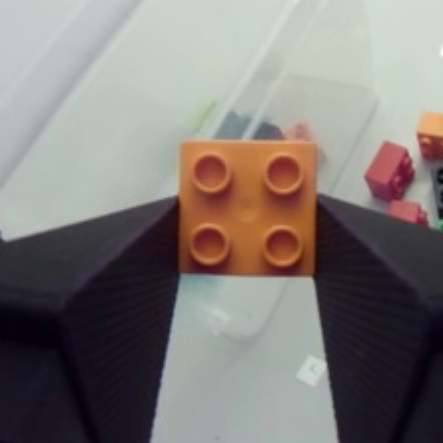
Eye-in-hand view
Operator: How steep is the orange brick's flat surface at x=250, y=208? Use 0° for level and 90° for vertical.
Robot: 37°.
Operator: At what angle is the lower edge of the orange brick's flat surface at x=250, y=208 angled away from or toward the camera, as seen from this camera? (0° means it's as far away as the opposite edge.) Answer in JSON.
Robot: {"direction": "away", "degrees": 2}
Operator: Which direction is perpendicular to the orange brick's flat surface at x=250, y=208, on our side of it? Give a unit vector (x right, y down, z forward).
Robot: x=-0.05, y=0.07, z=-1.00
